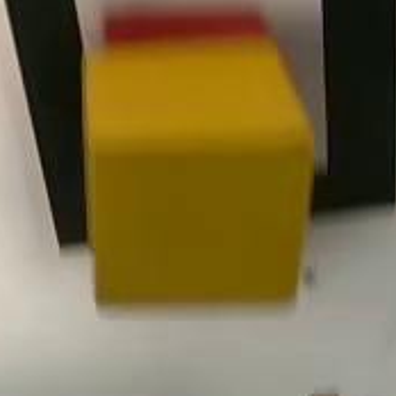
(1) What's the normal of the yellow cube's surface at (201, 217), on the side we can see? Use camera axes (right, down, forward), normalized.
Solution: x=0.09, y=0.56, z=-0.82
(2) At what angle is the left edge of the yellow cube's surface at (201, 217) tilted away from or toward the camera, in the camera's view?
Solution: 7° toward
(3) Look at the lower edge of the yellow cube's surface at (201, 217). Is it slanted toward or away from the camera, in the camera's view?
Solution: away
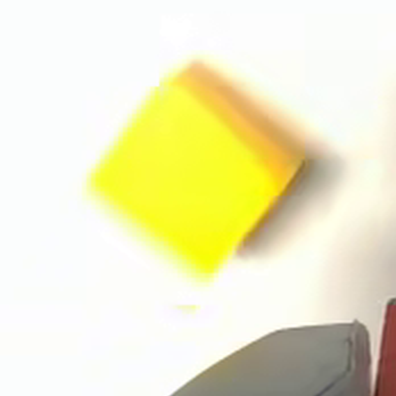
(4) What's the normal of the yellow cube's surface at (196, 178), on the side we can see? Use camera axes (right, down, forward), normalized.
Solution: x=-0.24, y=0.18, z=-0.95
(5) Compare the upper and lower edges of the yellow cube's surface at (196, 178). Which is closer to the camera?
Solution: upper
